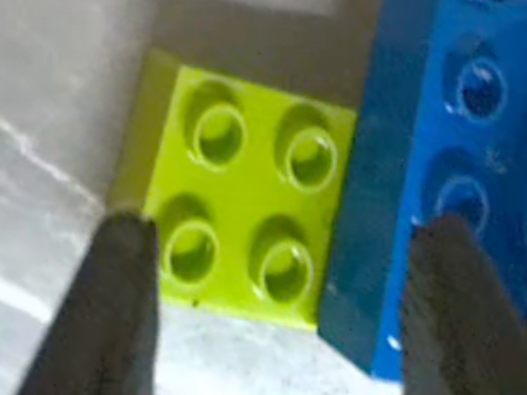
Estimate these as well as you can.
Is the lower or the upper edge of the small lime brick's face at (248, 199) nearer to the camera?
The upper edge.

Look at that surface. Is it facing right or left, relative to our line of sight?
Right.

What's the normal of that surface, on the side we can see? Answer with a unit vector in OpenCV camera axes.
(0.33, 0.24, -0.91)

